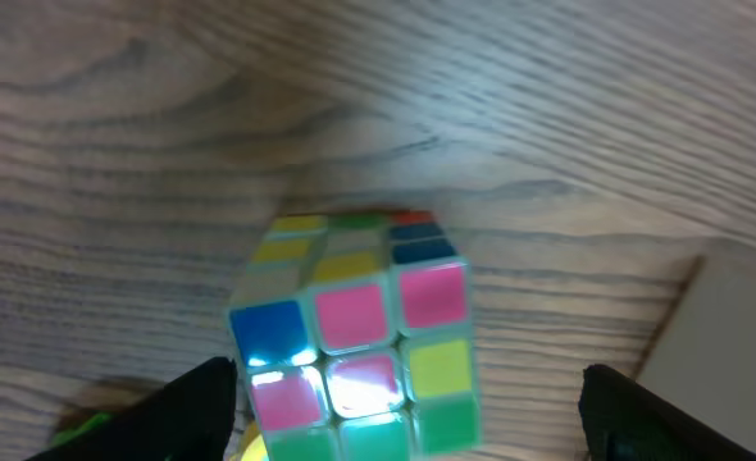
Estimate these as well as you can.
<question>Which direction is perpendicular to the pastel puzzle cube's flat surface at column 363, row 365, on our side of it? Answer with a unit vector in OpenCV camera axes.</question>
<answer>[0.05, 0.27, -0.96]</answer>
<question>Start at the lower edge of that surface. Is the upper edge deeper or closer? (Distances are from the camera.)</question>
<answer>Closer.</answer>
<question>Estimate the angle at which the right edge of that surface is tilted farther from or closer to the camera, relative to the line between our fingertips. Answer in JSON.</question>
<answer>{"direction": "farther", "degrees": 8}</answer>
